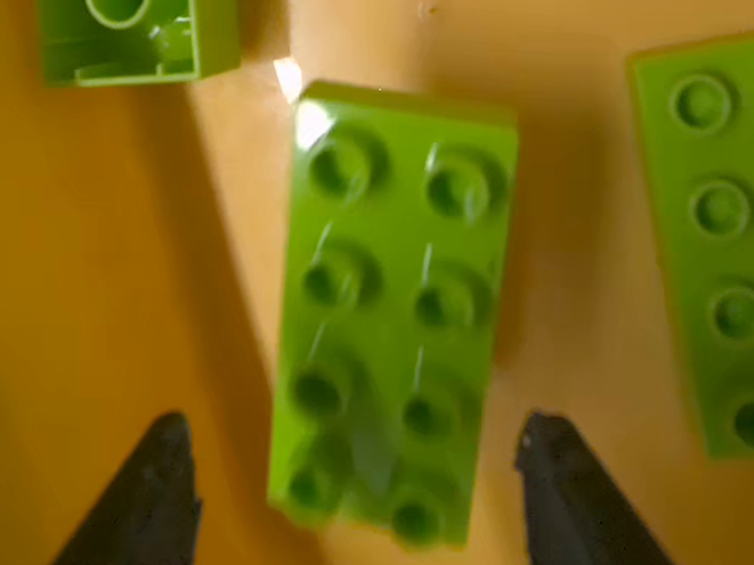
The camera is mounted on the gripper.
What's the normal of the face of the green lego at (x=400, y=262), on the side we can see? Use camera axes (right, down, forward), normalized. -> [-0.12, 0.31, -0.94]
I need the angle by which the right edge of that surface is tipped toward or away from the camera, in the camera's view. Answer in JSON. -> {"direction": "toward", "degrees": 5}
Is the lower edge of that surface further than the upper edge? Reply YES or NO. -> YES
